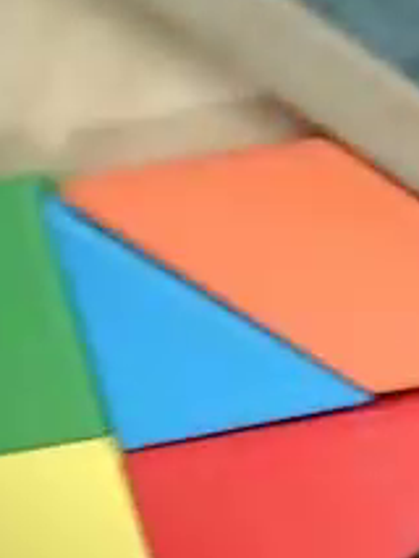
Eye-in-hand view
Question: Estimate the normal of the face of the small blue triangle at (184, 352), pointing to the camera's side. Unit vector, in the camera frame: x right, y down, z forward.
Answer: (-0.29, 0.22, -0.93)

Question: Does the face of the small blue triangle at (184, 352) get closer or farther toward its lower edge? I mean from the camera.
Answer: farther

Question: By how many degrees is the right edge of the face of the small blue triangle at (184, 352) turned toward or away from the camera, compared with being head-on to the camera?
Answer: toward by 18°

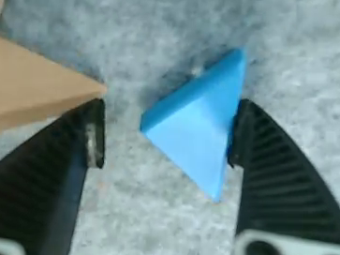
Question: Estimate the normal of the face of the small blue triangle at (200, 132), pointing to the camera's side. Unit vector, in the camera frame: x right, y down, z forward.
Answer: (0.04, 0.62, -0.78)

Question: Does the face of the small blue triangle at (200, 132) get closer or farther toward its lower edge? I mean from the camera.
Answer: farther

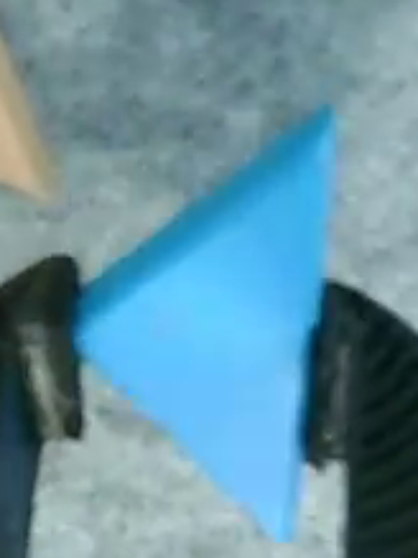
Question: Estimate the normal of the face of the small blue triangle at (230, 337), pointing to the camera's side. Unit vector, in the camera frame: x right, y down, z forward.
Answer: (0.06, 0.51, -0.86)

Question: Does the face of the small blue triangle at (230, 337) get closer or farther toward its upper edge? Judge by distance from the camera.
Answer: closer

